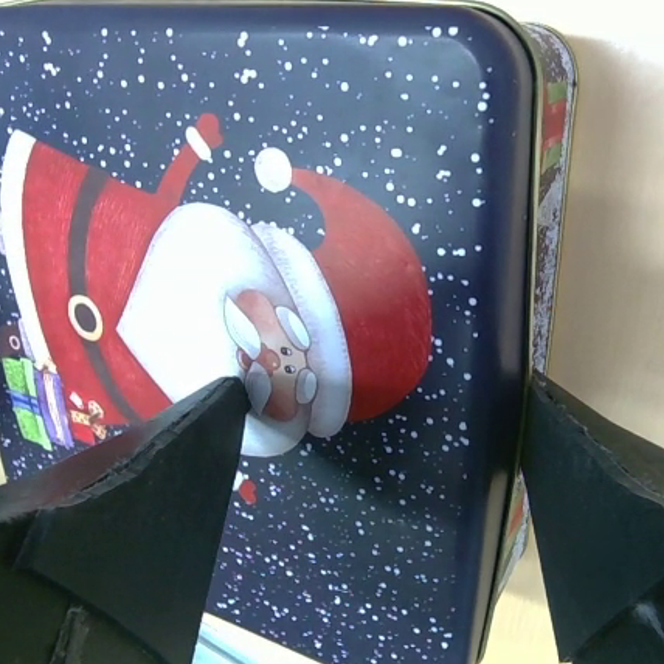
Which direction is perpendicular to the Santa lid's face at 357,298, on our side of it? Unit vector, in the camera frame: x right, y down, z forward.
x=-0.50, y=0.36, z=-0.79
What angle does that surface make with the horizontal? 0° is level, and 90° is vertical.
5 degrees
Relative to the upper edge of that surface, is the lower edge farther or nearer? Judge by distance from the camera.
farther
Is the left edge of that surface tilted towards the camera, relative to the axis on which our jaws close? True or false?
false
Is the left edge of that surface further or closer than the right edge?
further
